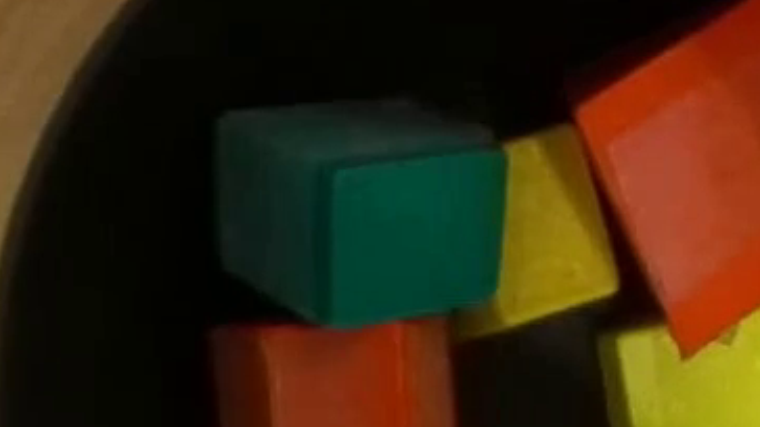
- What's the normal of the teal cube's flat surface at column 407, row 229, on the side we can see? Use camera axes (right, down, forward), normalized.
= [0.46, 0.24, -0.85]
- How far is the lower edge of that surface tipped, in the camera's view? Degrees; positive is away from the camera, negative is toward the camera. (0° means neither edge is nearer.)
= 16
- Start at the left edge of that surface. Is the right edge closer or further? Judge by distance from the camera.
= Further.
